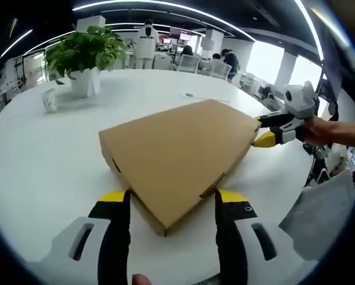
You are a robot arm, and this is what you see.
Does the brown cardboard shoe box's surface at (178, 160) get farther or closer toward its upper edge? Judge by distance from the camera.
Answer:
farther
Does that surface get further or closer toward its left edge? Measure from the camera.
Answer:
closer
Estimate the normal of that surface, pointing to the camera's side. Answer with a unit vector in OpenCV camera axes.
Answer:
(0.14, -0.75, -0.65)
